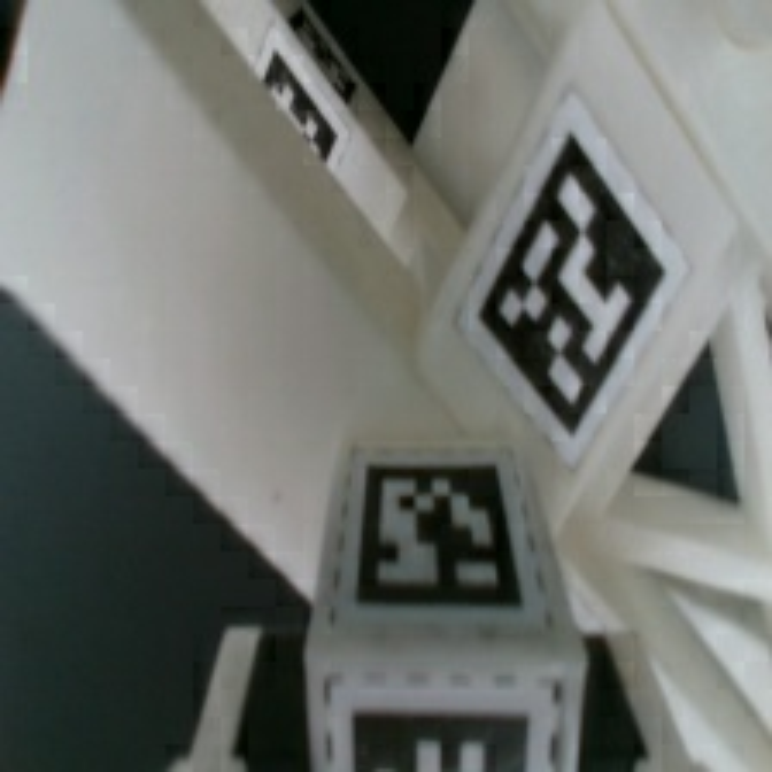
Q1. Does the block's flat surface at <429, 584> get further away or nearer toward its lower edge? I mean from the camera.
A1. Nearer.

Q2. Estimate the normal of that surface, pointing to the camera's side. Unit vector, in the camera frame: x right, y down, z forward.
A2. [-0.01, -0.89, -0.45]

